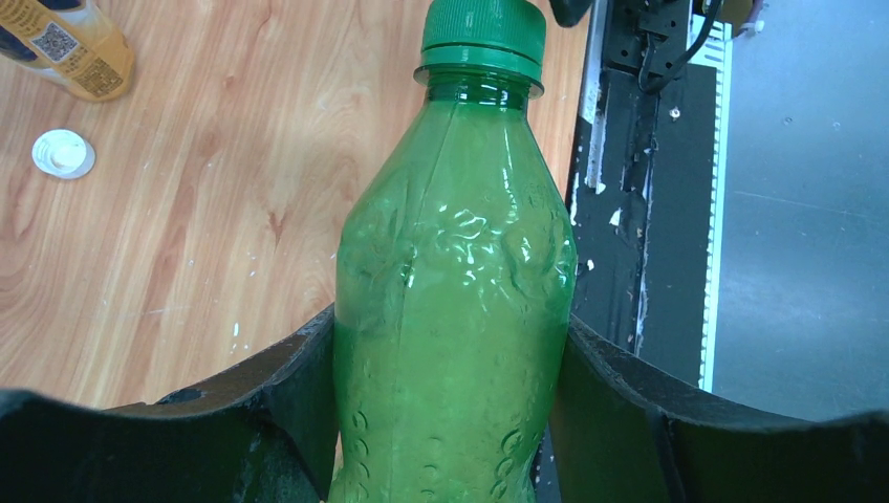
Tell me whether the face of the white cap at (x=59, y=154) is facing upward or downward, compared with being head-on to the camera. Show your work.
Normal (right, down, forward): (0.16, -0.08, -0.98)
Result: Upward.
